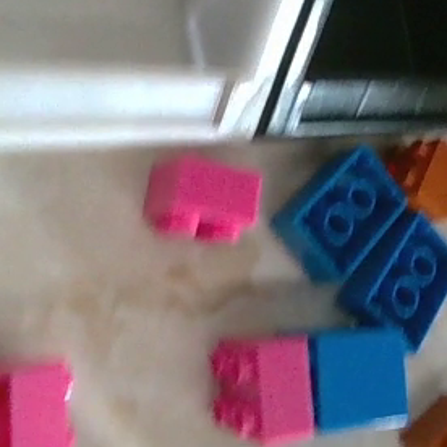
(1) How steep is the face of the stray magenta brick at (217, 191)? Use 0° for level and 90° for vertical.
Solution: 0 degrees
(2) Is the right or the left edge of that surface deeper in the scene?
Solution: Right
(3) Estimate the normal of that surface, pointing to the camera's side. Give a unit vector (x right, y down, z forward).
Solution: (0.43, -0.08, -0.90)
